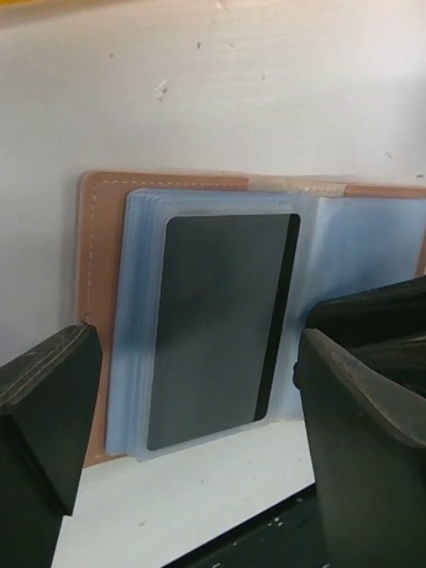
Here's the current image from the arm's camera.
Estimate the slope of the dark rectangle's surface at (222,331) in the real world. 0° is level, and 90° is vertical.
1°
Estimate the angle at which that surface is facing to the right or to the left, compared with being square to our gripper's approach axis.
33° right
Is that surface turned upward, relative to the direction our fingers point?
yes
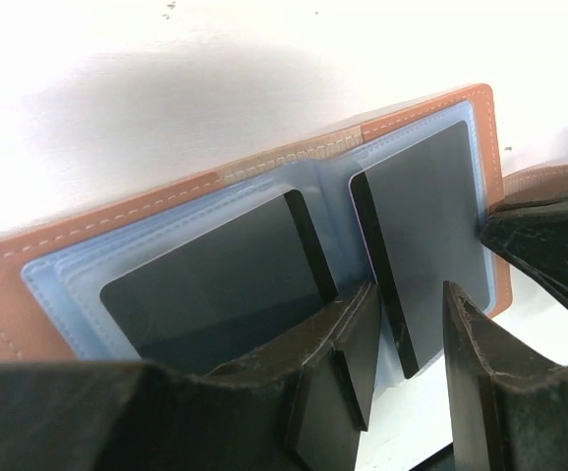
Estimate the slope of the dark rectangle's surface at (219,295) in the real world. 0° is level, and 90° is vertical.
5°
